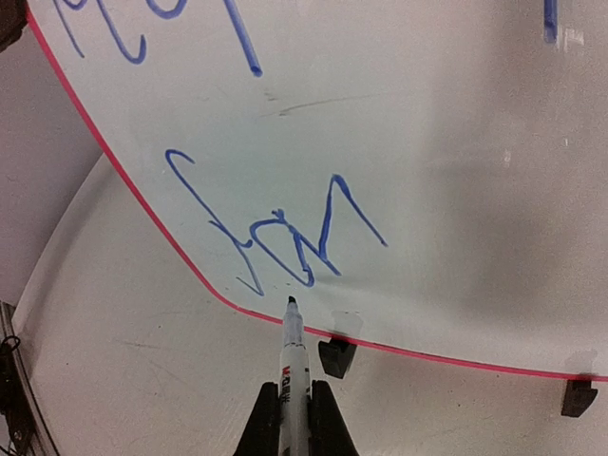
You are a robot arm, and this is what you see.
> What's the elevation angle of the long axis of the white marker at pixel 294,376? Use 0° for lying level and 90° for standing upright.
39 deg.
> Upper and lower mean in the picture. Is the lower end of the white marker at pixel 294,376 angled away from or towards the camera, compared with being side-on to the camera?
Towards the camera.
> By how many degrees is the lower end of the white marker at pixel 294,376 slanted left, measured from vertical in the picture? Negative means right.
0
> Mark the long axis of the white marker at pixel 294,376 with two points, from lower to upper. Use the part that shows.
294,455 and 295,296
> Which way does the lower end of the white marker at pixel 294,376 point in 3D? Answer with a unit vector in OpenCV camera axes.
[0.02, 0.32, -0.95]
